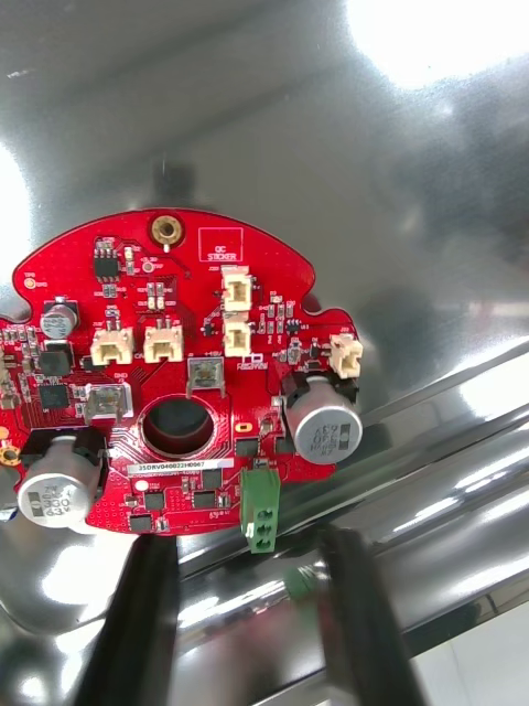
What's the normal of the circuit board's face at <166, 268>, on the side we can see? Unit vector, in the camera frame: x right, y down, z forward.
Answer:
[0.23, 0.43, -0.87]
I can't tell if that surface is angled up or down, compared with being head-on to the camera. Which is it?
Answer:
down
